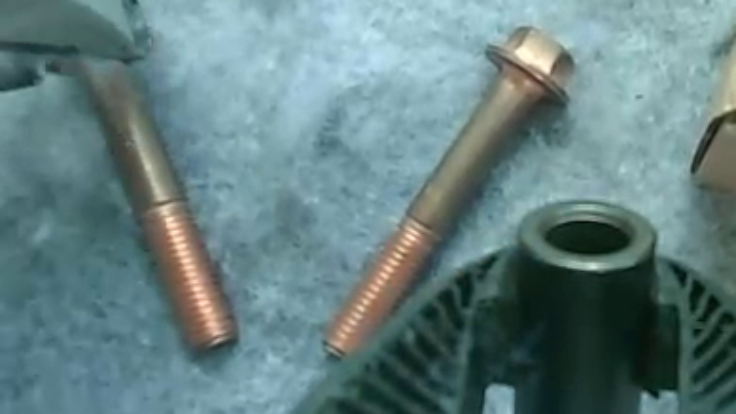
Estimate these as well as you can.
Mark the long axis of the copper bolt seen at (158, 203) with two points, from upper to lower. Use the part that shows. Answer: (98, 53) and (216, 348)
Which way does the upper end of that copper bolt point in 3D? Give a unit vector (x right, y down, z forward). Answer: (-0.39, -0.91, 0.16)
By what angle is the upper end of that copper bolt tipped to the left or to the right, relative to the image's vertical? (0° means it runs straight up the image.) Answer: 22 degrees left
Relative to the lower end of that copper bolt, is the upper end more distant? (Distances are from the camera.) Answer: yes
